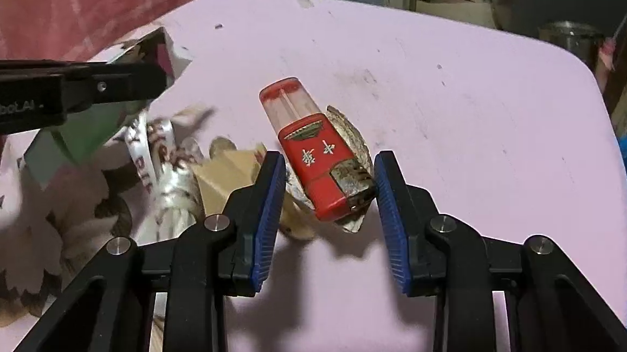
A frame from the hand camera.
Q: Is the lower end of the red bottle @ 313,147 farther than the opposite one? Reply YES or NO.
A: NO
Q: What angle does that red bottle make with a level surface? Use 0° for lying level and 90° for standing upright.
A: 0°.
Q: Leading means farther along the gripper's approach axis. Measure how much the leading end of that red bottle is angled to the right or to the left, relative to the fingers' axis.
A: 25° left.
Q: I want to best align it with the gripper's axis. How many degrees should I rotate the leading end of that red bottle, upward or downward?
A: Turn it 17° down.
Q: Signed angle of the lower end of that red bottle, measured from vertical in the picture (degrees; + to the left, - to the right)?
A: -31
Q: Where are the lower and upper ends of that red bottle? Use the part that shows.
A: 353,212 and 274,82
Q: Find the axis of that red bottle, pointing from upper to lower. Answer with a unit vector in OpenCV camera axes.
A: [0.39, 0.70, -0.60]
